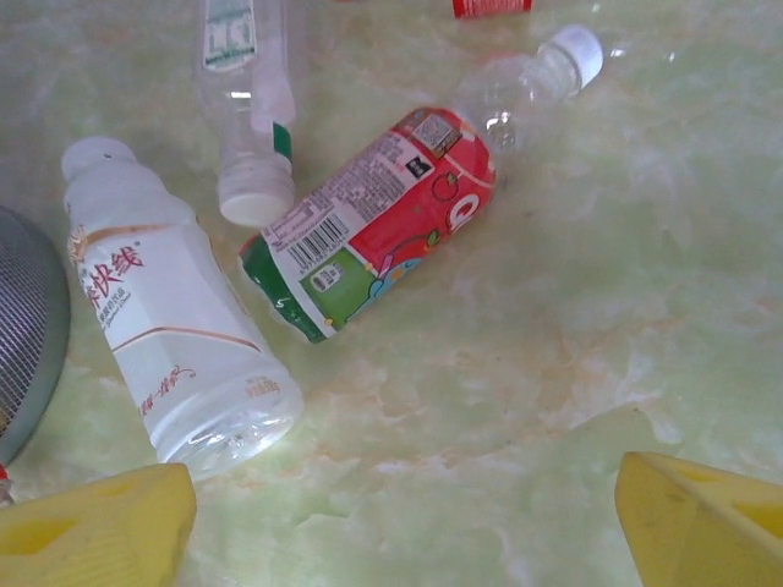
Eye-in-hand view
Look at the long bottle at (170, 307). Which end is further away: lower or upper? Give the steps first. Ends: upper (93, 137); lower (241, 461)
Axis, lower to upper (right, down, forward): [-0.53, -0.77, 0.37]
Result: upper
